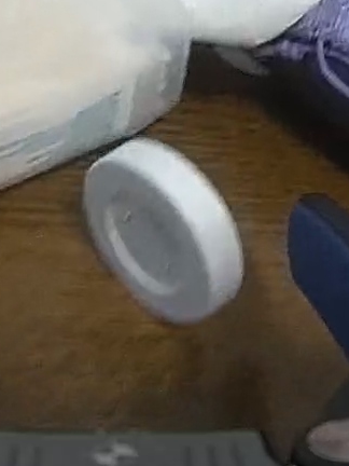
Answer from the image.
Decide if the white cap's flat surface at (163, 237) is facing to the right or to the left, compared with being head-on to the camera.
To the left.
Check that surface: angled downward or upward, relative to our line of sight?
Downward.
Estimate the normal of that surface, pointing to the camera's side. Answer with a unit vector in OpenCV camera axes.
(-0.65, 0.50, -0.57)
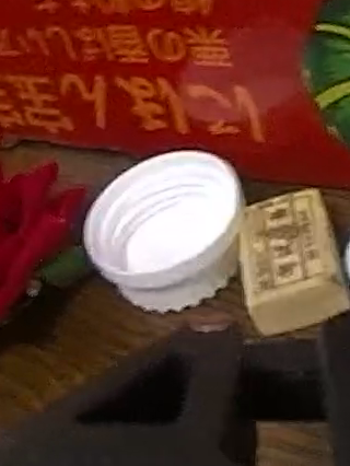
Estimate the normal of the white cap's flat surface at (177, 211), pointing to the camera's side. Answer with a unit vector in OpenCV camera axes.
(-0.33, -0.63, -0.70)
